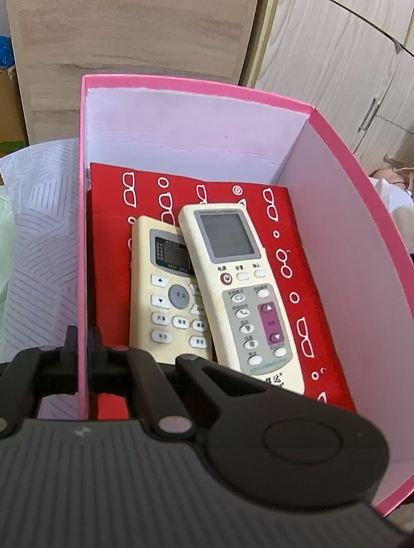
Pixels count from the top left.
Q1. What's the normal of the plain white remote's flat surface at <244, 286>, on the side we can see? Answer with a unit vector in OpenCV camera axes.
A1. [0.35, -0.45, -0.82]

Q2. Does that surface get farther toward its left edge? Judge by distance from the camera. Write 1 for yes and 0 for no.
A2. 0

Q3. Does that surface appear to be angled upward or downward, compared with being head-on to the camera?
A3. Upward.

